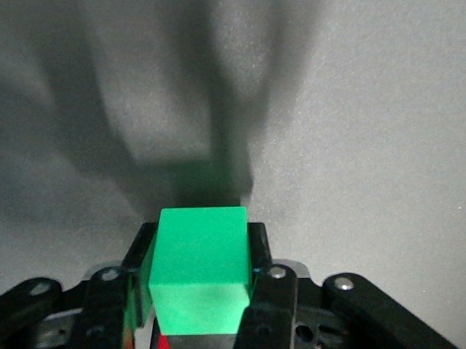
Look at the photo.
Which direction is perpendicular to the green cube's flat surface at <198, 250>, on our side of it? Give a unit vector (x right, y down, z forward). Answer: x=-0.01, y=-0.71, z=-0.70
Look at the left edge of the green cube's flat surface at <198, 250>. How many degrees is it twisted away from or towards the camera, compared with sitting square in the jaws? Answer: 0 degrees.
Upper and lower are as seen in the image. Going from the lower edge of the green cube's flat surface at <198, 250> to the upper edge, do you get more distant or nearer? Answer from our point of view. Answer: More distant.
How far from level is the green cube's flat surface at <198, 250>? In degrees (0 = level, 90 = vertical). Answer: 90 degrees.
